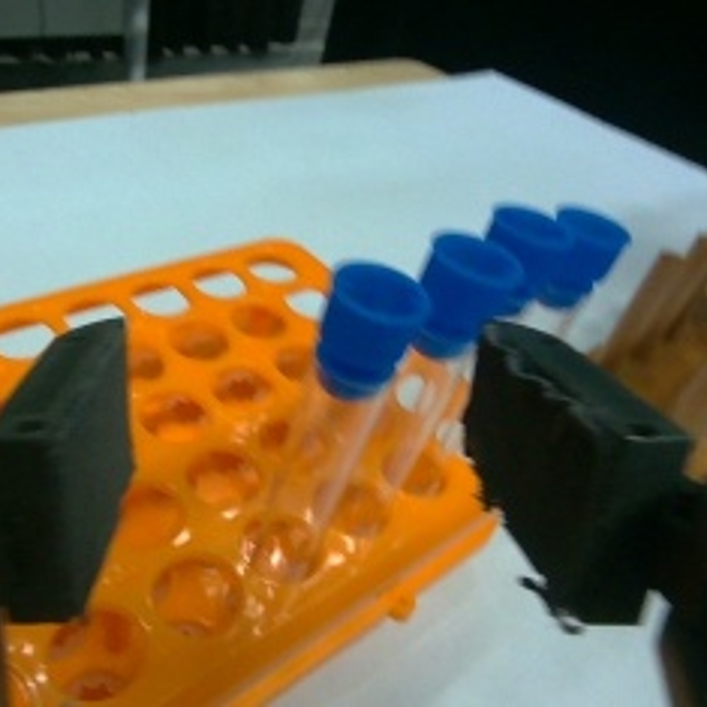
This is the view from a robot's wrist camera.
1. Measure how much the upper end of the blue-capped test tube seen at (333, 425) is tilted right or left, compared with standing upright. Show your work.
Ends: upper (392, 270); lower (272, 585)
Axis, lower to upper (right, down, forward): x=0.24, y=-0.68, z=-0.69
Up: x=0.26, y=-0.75, z=-0.61
Result: 1° right
